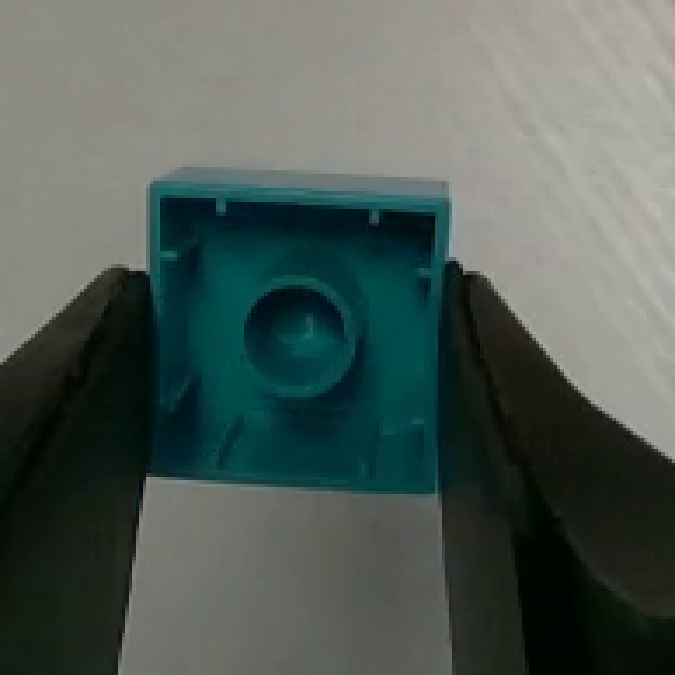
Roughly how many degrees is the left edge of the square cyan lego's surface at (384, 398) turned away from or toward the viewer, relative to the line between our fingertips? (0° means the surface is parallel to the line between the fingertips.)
2° away from the viewer
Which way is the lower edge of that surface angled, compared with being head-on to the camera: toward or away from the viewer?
away from the viewer
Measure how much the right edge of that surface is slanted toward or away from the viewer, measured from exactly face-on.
1° toward the viewer
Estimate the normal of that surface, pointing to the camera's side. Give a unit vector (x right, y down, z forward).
x=-0.05, y=0.20, z=-0.98
